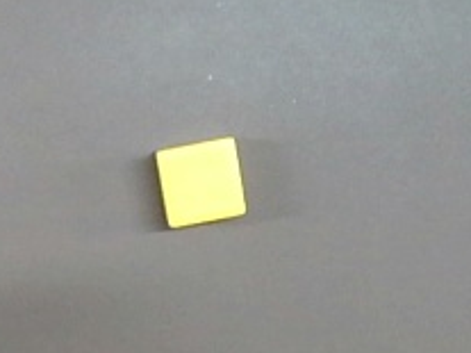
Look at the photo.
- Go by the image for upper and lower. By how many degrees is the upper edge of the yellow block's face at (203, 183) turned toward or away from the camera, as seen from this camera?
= 4° toward
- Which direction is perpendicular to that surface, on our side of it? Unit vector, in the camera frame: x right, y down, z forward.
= x=0.03, y=0.07, z=-1.00
